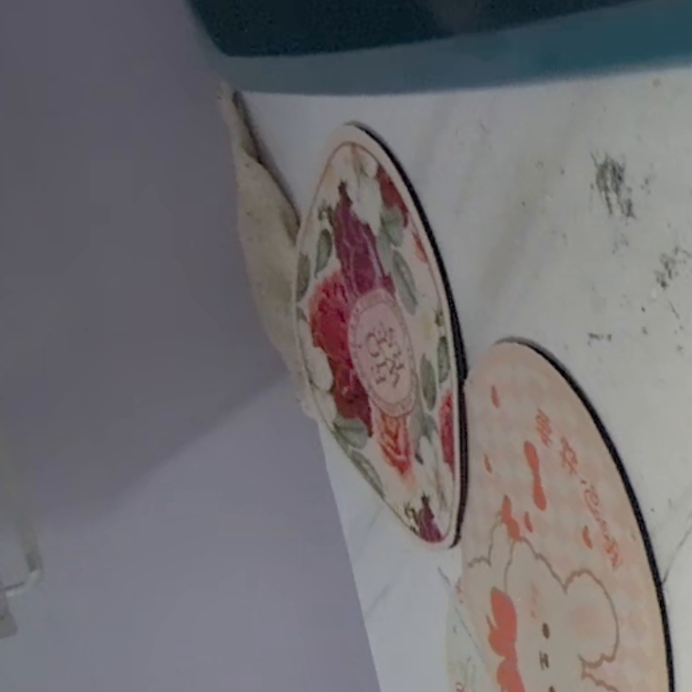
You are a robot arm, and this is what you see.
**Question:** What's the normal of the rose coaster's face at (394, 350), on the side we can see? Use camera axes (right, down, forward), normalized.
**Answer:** (-0.96, 0.12, -0.25)

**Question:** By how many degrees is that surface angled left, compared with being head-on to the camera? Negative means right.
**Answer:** 74

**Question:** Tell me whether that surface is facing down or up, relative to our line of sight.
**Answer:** Down

